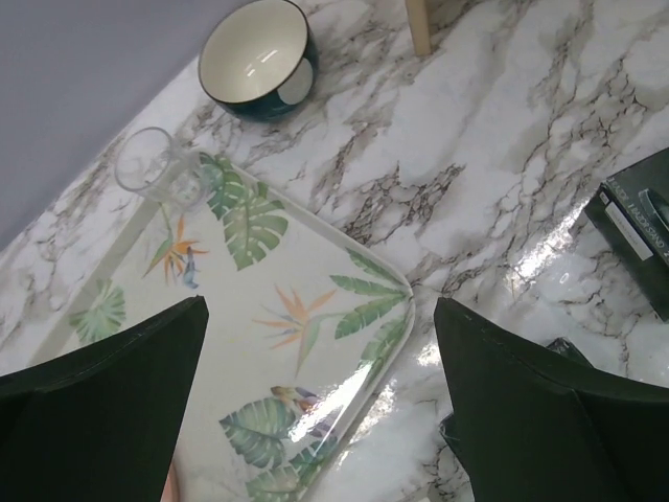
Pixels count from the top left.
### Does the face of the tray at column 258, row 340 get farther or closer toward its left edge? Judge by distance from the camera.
Farther

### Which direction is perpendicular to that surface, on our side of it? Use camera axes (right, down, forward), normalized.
[-0.30, -0.26, -0.92]

